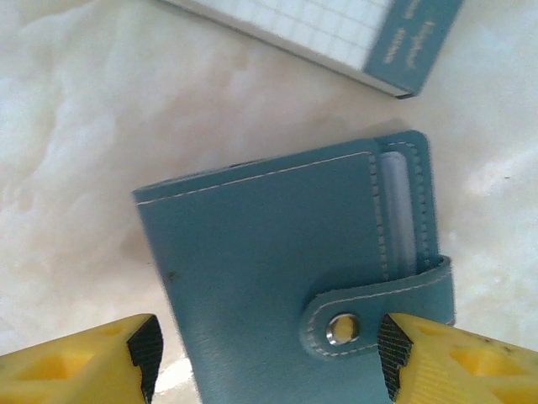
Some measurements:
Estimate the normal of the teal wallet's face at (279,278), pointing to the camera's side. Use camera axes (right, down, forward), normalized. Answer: [0.05, 0.22, -0.97]
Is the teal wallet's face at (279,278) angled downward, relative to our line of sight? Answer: yes
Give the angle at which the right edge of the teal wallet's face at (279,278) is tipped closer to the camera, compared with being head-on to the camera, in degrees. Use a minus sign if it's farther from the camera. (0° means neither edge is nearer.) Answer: -5
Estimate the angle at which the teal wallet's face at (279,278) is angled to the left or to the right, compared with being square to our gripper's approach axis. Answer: right by 3°
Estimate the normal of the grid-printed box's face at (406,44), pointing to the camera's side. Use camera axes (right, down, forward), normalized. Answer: [0.00, 0.24, -0.97]
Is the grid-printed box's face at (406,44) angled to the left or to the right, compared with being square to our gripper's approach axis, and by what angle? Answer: 0°
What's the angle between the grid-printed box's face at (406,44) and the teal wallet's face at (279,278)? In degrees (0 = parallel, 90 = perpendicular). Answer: 3°
